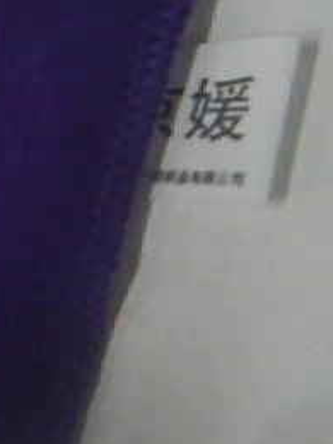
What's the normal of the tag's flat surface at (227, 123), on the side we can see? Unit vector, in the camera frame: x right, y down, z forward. x=-0.16, y=-0.07, z=-0.98
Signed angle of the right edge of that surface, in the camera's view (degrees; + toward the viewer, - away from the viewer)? 7
